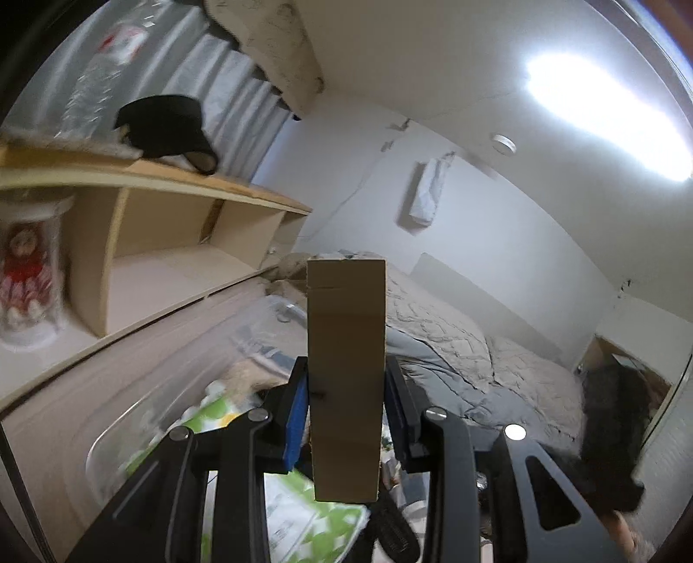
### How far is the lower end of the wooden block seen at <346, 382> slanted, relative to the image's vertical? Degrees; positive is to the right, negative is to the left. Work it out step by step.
Ends: lower <344, 502>; upper <347, 259>
Result: -1

